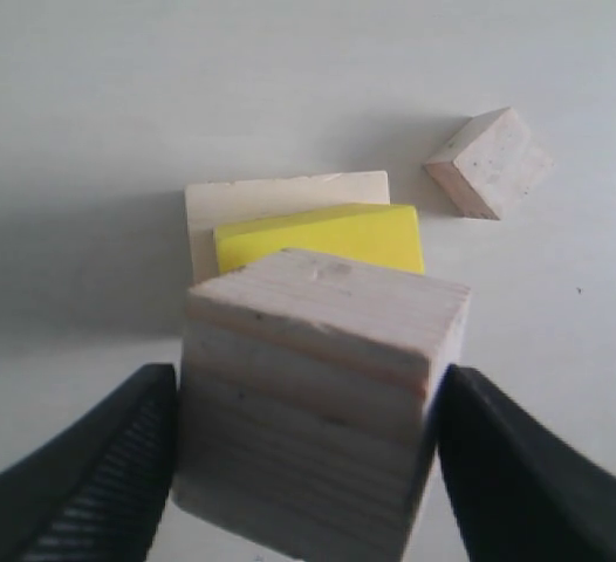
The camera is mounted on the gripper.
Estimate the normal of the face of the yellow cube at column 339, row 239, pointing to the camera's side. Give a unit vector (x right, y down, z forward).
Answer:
[0.17, -0.01, -0.98]
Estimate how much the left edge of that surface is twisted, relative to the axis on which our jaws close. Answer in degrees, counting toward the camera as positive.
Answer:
10
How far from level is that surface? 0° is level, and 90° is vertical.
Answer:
9 deg
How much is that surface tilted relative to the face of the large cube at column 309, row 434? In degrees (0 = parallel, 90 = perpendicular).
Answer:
33 deg
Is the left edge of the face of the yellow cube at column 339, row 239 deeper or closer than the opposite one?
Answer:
closer
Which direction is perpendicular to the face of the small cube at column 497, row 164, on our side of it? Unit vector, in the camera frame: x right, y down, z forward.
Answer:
[0.15, 0.14, -0.98]
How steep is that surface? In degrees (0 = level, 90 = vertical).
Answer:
0 deg
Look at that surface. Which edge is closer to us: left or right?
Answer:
left
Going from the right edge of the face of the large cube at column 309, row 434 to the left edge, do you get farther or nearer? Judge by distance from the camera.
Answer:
farther
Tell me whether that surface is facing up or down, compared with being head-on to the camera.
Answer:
down
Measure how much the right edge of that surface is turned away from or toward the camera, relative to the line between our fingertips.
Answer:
20 deg toward
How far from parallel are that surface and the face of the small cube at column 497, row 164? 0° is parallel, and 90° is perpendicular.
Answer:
29 deg
